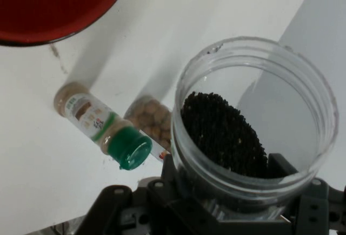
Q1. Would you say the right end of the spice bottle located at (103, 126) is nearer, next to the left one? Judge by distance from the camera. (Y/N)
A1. Y

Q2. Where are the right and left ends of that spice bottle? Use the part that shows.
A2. (144, 160) and (59, 89)

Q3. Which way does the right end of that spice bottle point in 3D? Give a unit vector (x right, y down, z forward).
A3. (0.74, 0.55, -0.40)

